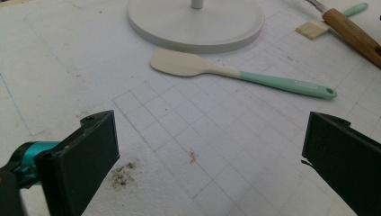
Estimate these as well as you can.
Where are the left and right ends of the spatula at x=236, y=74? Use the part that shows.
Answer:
x=151, y=57 and x=336, y=94
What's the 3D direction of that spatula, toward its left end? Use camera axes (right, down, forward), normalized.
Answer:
[-0.96, -0.23, 0.15]
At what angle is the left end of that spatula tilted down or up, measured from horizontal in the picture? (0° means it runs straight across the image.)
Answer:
Up by 11 degrees.
